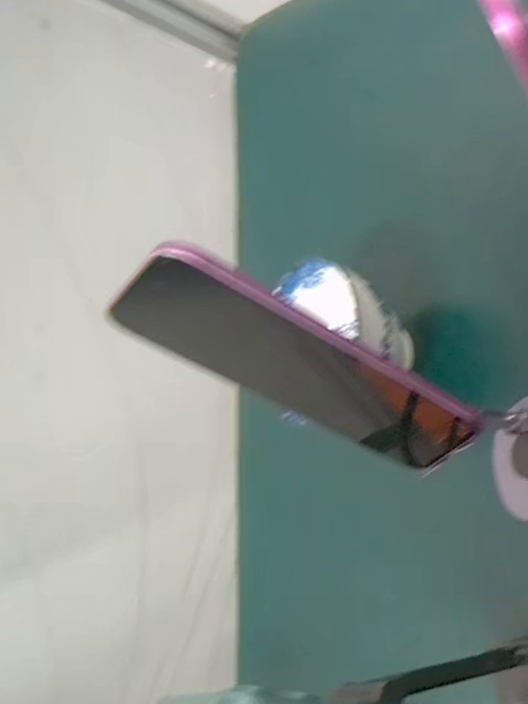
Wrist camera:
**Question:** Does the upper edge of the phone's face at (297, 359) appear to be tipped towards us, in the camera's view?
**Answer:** yes

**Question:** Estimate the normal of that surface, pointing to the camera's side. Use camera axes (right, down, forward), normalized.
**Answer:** [-0.31, 0.69, -0.66]

